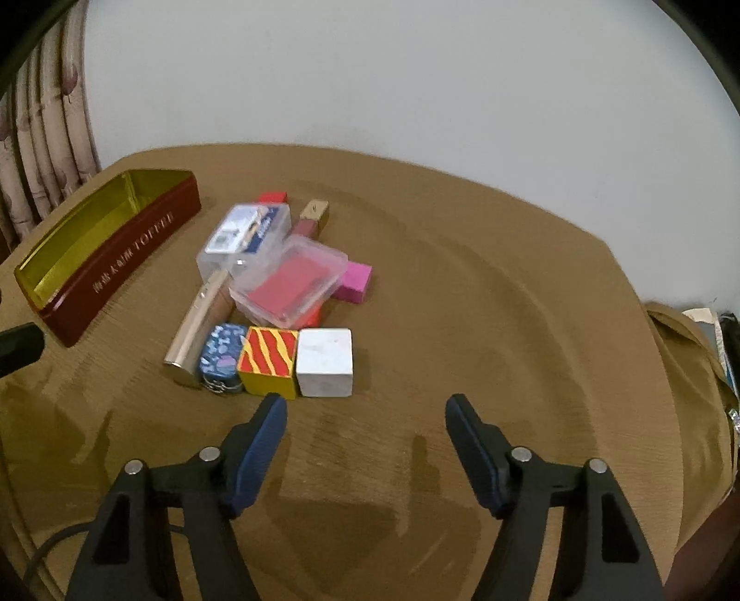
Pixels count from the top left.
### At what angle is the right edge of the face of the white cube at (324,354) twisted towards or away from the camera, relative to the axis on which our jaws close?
away by 4°

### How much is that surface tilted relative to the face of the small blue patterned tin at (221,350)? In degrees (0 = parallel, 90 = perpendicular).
4°

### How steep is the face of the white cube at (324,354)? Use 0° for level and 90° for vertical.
1°

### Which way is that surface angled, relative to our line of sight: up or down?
up

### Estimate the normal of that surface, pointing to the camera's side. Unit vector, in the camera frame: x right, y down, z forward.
[0.07, -0.66, -0.75]

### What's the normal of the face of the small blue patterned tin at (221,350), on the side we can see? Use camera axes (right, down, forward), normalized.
[0.01, -0.64, -0.77]

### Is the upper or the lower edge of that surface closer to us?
lower

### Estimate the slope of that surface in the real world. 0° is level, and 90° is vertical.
3°

